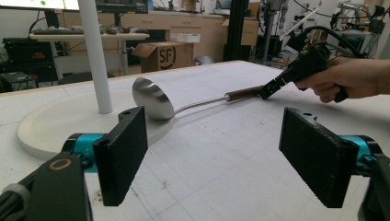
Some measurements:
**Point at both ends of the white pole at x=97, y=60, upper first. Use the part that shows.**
x=87, y=0 and x=106, y=113

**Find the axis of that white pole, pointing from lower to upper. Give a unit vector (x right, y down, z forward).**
x=0.03, y=-0.91, z=-0.42

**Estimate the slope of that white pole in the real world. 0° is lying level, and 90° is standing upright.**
89 degrees

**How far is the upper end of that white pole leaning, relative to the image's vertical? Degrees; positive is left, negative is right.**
10

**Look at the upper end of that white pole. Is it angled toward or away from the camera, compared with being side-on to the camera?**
Toward the camera

